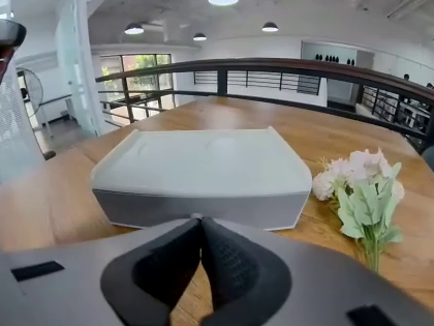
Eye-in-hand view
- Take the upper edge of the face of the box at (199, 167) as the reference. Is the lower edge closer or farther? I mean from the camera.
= closer
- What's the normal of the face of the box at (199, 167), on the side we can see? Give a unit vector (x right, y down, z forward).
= (0.01, -0.78, -0.62)
